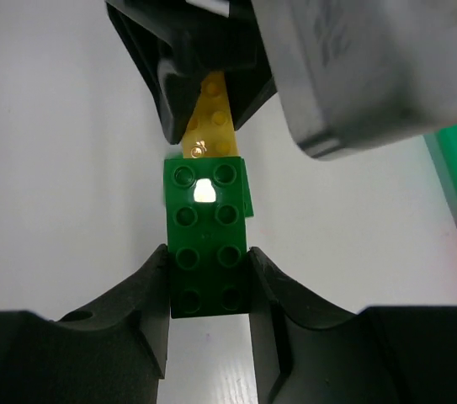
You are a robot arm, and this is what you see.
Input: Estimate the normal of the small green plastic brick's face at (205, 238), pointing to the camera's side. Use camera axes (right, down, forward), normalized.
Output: x=0.08, y=-0.09, z=-0.99
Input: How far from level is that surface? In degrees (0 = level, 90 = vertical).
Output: 11 degrees
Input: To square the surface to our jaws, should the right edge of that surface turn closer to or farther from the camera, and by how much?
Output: turn it closer to the camera by 2 degrees
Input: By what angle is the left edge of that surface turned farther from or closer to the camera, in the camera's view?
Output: closer to the camera by 1 degree
